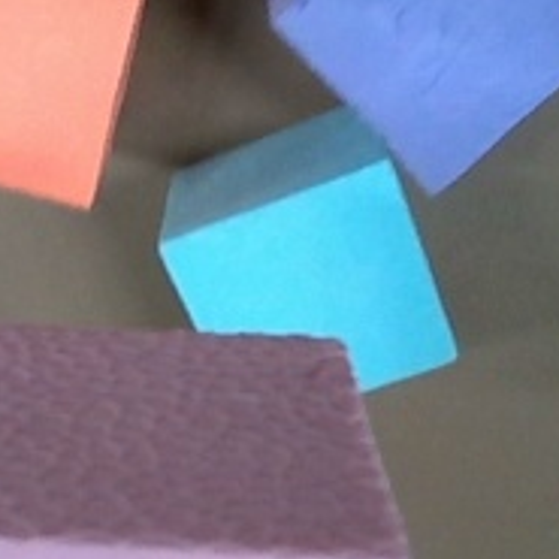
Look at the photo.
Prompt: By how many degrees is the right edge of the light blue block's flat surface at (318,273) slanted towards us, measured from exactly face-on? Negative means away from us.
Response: -3

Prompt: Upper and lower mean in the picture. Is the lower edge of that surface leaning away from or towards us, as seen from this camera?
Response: Away from us

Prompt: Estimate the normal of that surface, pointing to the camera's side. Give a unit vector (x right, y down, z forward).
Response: (0.02, 0.40, -0.92)

